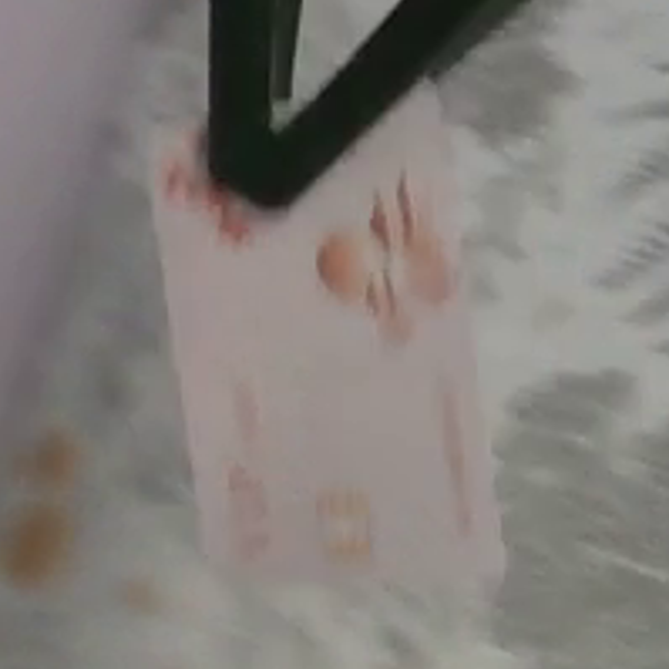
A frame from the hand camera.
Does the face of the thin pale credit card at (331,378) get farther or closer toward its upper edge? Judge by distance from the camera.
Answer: closer
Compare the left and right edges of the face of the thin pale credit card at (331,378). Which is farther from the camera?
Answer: left
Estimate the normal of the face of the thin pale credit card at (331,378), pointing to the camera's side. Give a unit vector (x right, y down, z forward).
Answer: [-0.26, 0.17, -0.95]
